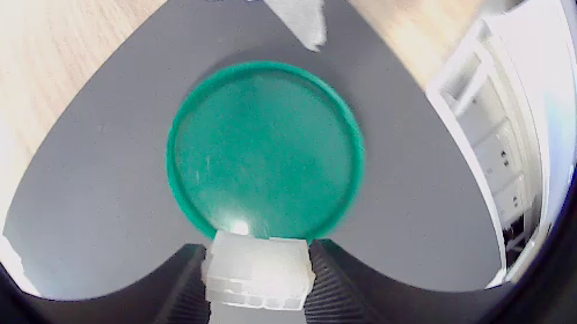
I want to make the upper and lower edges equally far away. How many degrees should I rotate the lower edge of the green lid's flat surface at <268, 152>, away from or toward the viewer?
turn it toward the viewer by 7 degrees
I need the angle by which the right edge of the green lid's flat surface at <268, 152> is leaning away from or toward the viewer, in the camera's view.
away from the viewer by 1 degree
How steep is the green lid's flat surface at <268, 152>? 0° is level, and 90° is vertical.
1 degree
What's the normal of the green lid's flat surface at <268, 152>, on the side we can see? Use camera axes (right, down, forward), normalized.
x=0.08, y=0.15, z=-0.99
